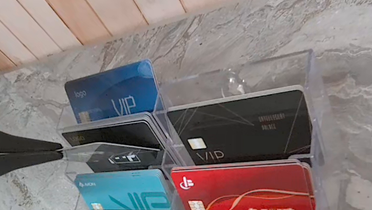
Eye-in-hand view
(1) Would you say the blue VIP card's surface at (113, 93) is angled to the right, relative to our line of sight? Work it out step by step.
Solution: Normal (right, down, forward): (-0.50, 0.21, -0.84)
Result: no
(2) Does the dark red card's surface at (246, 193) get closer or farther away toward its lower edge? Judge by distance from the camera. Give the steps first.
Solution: Normal (right, down, forward): (-0.43, 0.45, -0.78)
Result: farther away
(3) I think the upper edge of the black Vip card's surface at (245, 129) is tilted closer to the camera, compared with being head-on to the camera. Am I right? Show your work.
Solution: Normal (right, down, forward): (-0.33, 0.65, -0.68)
Result: yes
